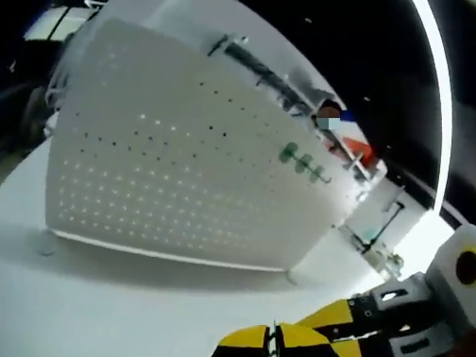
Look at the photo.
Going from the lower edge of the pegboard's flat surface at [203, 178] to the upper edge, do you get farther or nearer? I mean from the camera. Nearer
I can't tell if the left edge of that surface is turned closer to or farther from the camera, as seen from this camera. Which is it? Closer
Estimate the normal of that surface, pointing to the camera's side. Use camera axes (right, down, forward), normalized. (0.33, 0.46, -0.82)
